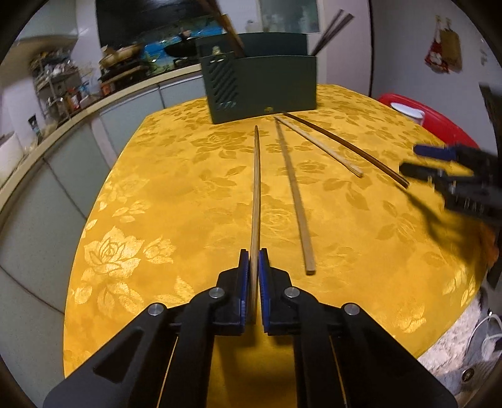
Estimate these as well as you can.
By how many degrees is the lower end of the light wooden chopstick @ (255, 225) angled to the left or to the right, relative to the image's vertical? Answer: Left by 2 degrees
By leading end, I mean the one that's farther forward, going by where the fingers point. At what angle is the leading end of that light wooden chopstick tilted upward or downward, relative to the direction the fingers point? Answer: Up by 30 degrees
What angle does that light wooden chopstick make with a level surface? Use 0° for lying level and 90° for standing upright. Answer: 1 degree
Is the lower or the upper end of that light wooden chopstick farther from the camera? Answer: Upper
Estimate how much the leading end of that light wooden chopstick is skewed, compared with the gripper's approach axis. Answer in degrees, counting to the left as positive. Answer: -3
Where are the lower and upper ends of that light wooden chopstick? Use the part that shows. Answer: (252, 324) and (258, 126)
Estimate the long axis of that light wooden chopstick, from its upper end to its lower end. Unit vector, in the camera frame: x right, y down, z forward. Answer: [-0.04, 0.69, -0.72]
